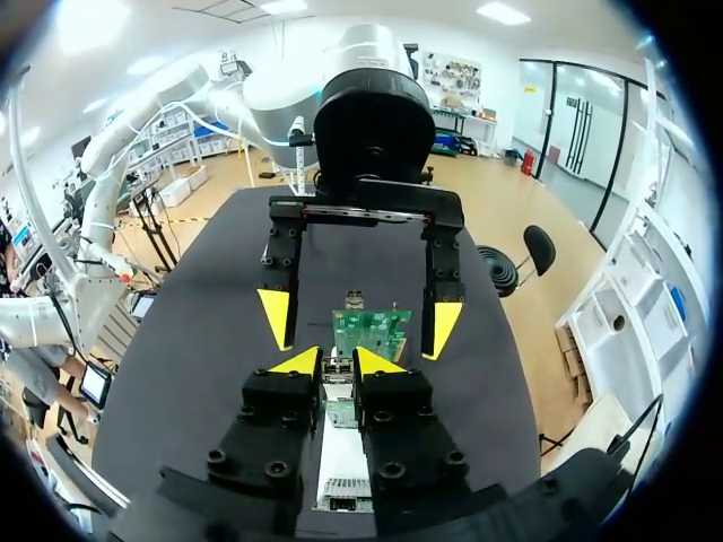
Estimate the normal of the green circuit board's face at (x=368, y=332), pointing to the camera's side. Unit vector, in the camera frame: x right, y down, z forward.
(0.00, 0.66, -0.75)

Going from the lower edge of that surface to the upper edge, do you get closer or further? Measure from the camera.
Closer.

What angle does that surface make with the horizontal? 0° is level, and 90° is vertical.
87°.

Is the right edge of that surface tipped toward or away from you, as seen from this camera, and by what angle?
Away by 2°.

